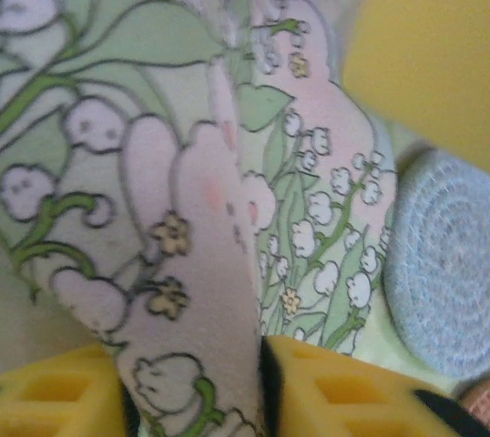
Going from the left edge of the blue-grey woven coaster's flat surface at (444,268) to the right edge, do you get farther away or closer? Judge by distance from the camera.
farther away
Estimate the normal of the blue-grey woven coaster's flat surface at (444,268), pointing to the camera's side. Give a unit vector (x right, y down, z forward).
(0.57, -0.06, -0.82)
